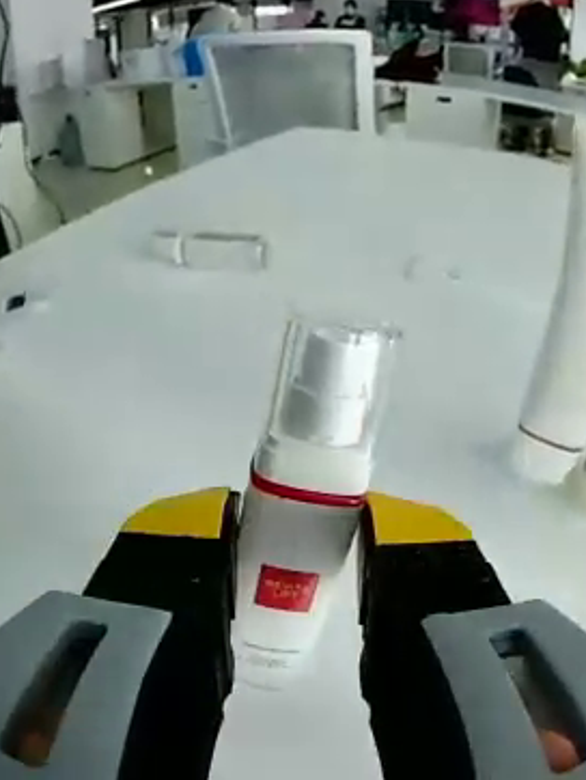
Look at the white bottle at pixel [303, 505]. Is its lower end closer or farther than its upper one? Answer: farther
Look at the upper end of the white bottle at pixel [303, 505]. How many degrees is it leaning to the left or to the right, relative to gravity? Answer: to the right by 15 degrees
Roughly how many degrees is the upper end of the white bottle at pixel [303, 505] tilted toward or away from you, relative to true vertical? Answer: away from me by 29 degrees
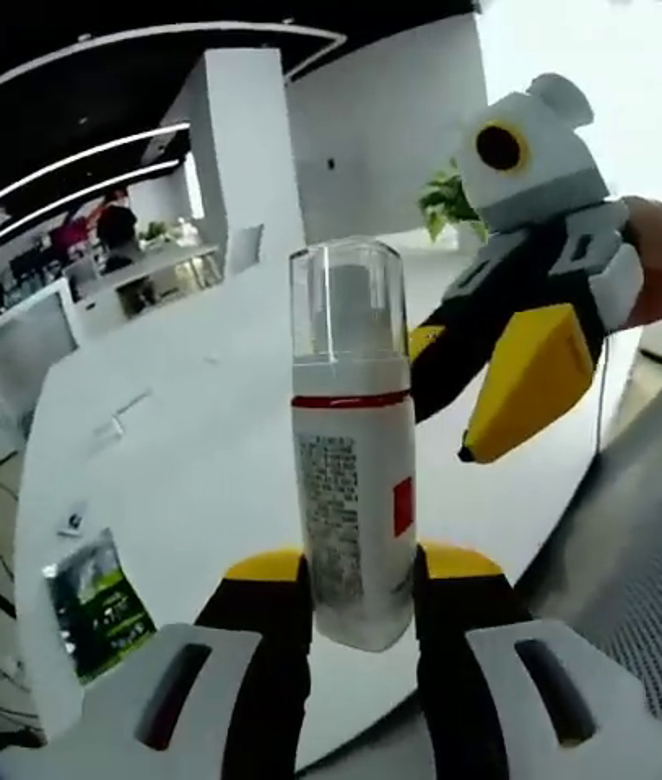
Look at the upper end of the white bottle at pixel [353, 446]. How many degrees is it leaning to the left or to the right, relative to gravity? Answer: to the right by 8 degrees
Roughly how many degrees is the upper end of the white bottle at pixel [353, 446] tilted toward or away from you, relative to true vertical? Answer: away from me by 32 degrees
